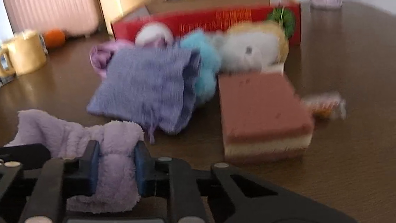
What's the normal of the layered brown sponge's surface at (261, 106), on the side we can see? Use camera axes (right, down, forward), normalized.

[-0.10, -0.83, -0.54]

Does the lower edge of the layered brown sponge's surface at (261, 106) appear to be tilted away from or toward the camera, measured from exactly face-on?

toward

